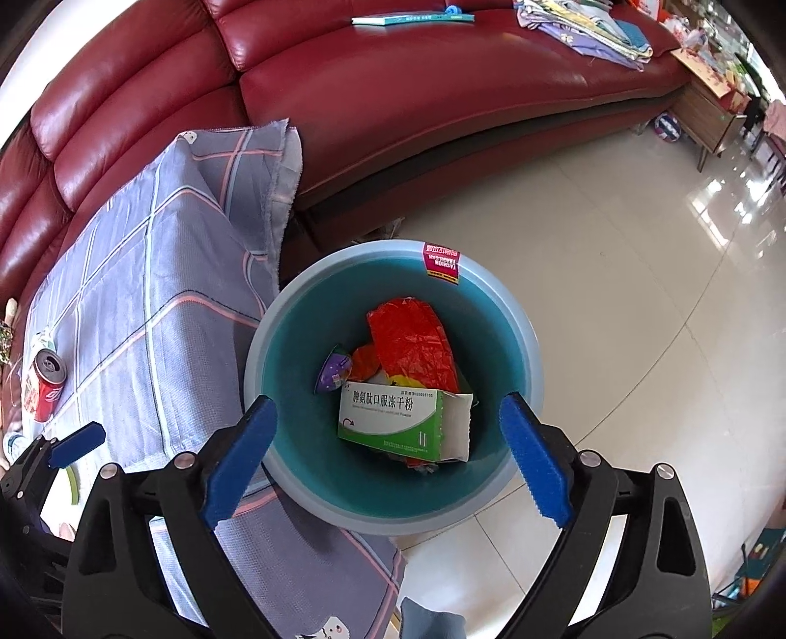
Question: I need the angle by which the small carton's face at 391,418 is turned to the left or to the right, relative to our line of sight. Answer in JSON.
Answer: {"direction": "left", "degrees": 40}

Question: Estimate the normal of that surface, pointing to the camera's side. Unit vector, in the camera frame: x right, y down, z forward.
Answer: [-0.64, -0.16, -0.75]

